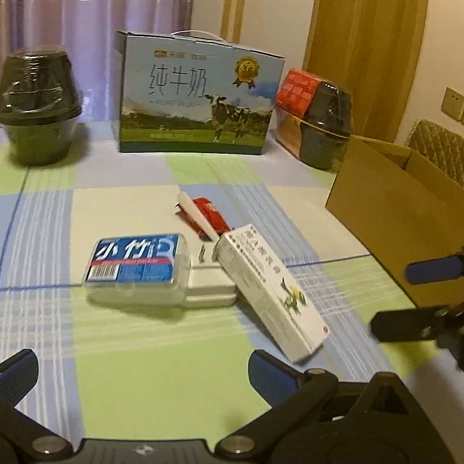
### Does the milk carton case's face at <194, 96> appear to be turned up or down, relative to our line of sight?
down

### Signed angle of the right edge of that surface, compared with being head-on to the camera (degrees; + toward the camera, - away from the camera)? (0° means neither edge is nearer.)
-21

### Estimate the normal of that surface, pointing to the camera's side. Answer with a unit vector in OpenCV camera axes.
(0.40, 0.61, -0.68)

